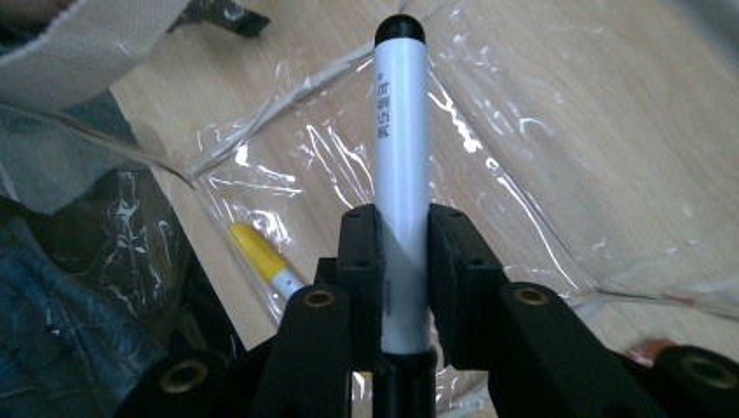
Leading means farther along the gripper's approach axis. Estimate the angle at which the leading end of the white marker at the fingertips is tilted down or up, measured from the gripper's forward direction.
66 degrees up
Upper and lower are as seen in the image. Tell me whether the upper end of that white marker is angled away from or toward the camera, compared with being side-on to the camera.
Away from the camera
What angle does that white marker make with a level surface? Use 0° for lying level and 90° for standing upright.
1 degree
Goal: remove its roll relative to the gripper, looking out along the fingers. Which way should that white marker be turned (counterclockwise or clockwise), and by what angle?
0 degrees
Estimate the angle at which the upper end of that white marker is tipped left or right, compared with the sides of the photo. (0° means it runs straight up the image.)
1 degree left
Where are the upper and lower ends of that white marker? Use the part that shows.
(x=400, y=16) and (x=404, y=353)
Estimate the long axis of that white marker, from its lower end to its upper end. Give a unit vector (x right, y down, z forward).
(0.00, -0.99, 0.11)
